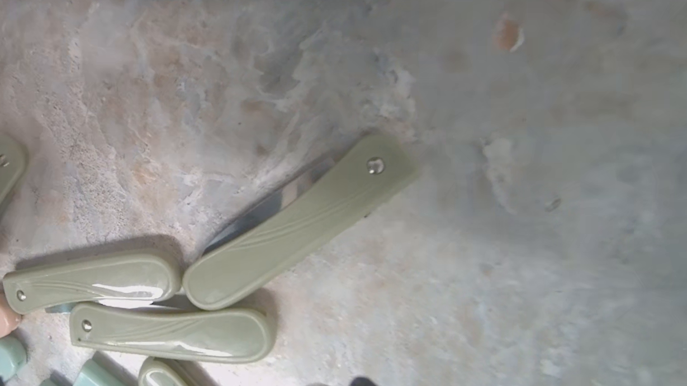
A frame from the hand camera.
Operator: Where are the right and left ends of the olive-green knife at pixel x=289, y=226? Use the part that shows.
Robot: x=402, y=148 and x=188, y=297
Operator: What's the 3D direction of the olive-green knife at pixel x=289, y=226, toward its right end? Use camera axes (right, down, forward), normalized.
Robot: (0.81, -0.58, -0.03)
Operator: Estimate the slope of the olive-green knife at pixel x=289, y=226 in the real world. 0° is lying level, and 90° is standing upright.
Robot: 0 deg
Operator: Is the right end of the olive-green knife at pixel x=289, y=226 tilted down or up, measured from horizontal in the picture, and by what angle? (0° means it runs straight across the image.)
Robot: up by 35 deg
